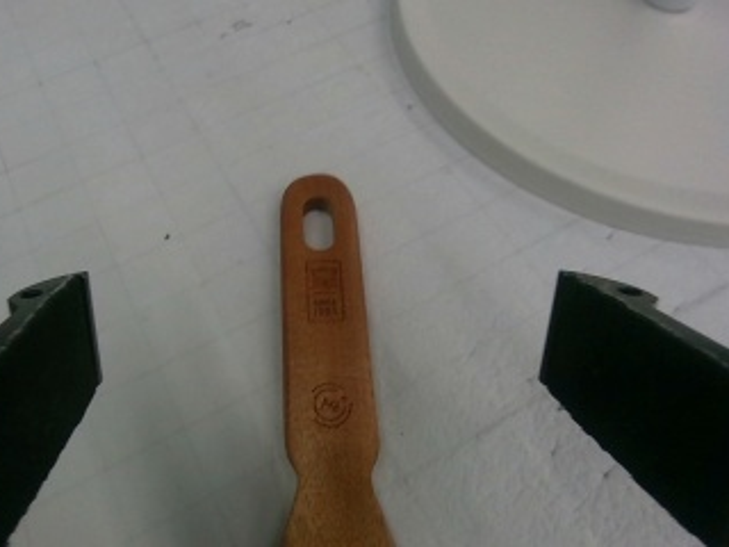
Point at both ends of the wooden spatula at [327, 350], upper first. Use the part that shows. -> [316, 175] and [338, 545]
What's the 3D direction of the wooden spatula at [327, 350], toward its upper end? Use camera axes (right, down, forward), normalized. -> (-0.09, -0.88, 0.47)
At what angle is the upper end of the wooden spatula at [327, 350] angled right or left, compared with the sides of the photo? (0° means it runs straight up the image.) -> 3° left
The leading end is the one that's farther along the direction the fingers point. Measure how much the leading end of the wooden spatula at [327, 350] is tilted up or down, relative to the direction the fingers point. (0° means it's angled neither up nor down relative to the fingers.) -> 43° up
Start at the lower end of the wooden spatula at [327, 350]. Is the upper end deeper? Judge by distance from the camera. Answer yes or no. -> Yes
